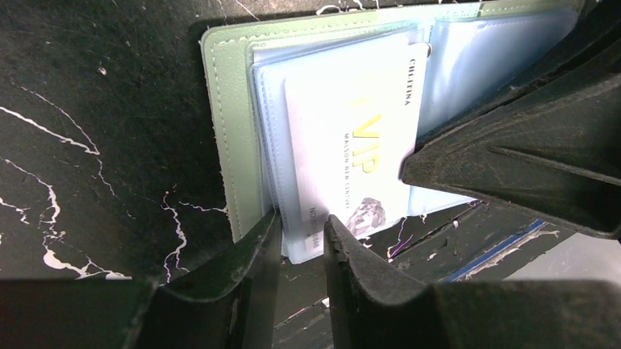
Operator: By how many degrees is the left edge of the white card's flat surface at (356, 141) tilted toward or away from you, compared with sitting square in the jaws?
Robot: Toward me by 19 degrees
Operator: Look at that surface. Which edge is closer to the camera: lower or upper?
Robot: The upper edge
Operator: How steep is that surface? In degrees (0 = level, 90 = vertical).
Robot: 5 degrees
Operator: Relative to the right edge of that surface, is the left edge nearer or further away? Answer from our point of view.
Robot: Nearer
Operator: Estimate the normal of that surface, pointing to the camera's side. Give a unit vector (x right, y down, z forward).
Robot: [0.34, 0.50, -0.79]
